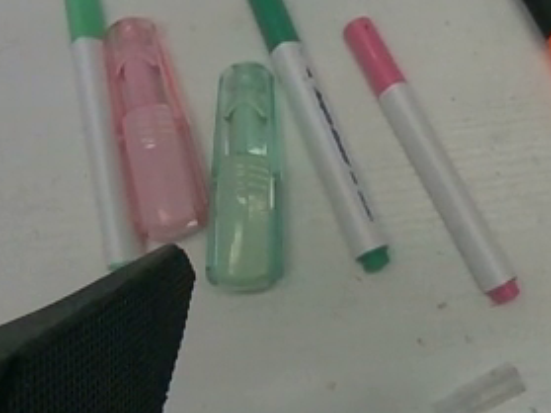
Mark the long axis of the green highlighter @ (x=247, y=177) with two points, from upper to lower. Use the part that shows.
(x=247, y=63) and (x=248, y=291)

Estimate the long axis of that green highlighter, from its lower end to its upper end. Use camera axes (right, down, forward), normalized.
[-0.01, -0.98, 0.17]

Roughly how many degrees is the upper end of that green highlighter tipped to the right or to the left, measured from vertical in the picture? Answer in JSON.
{"direction": "none", "degrees": 0}

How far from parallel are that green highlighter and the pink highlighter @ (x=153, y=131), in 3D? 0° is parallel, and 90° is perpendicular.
13 degrees

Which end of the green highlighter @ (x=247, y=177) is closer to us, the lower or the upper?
Lower

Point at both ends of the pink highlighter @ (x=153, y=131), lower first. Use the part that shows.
(x=177, y=240) and (x=129, y=18)

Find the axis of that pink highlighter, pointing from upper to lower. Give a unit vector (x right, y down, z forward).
[0.23, 0.95, -0.20]

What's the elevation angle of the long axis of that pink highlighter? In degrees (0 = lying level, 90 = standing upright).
4 degrees

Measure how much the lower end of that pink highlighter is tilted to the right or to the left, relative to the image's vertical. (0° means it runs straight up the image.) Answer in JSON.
{"direction": "right", "degrees": 12}

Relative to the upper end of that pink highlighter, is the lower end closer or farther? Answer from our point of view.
Closer

